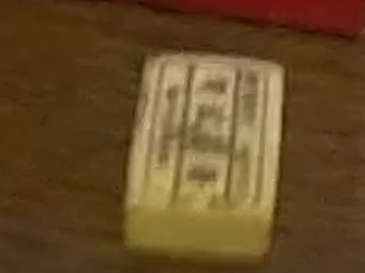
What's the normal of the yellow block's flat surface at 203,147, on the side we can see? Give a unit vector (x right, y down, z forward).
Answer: x=0.02, y=-0.65, z=-0.76
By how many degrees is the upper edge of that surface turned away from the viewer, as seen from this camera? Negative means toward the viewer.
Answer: 40
